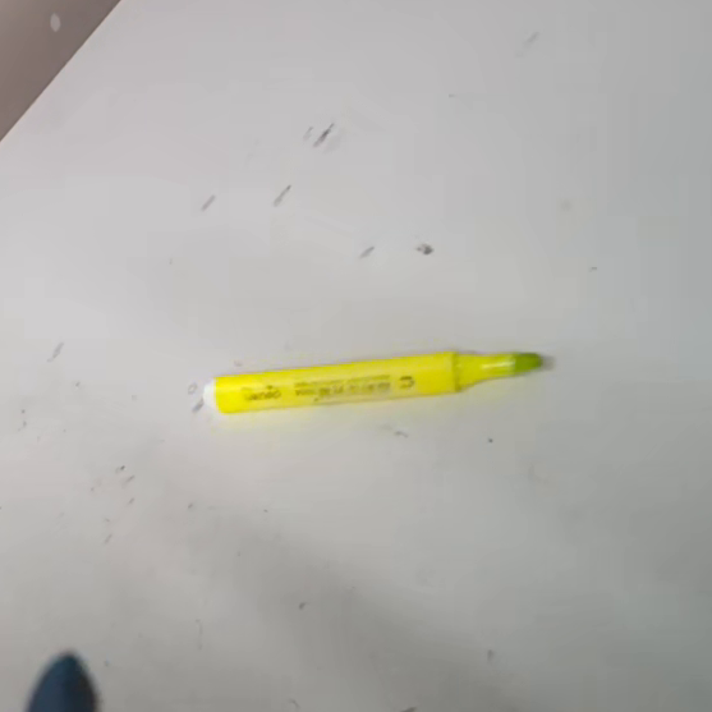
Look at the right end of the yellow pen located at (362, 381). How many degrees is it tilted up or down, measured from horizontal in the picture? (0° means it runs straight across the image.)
6 degrees up
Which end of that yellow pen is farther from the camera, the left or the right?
left
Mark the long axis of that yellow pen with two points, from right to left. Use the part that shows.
(542, 362) and (206, 397)
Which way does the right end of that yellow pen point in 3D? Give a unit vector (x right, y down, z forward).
[0.98, -0.08, -0.20]
